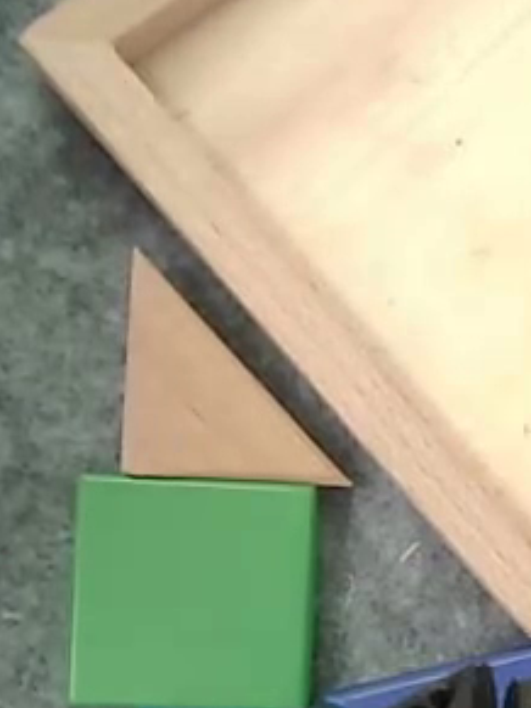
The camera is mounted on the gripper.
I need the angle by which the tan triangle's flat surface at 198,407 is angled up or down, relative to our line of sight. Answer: 7° up
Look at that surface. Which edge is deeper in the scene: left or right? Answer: Left
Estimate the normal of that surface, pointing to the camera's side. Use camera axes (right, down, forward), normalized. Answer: (-0.10, -0.17, -0.98)
